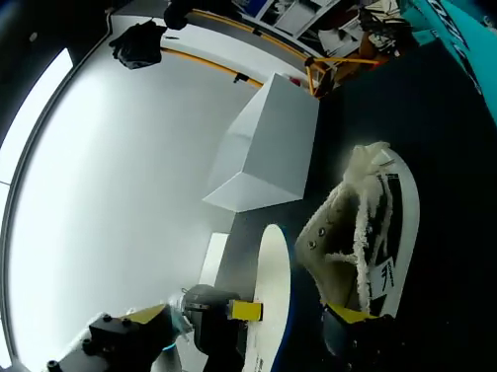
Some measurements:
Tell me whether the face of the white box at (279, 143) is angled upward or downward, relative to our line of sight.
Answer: upward
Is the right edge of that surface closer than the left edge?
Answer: no
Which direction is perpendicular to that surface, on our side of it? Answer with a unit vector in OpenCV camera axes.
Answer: [0.40, -0.19, -0.89]
